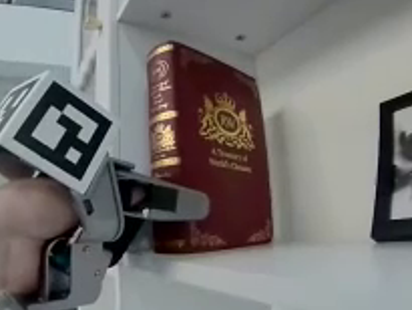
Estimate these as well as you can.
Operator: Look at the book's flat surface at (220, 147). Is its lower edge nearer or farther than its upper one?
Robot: nearer
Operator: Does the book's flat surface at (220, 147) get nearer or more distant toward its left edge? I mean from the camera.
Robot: nearer
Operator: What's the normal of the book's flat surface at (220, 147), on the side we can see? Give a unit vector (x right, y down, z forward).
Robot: x=0.68, y=-0.23, z=-0.69
